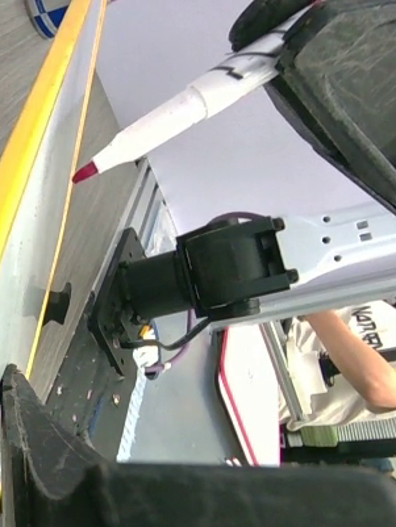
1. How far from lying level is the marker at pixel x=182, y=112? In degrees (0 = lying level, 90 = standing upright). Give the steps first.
Ends: left x=74, y=182; right x=318, y=22
Axis, right to left (right, down, forward): x=-0.85, y=0.51, z=-0.14
Up: x=0.94, y=-0.26, z=-0.20
Result: 65 deg
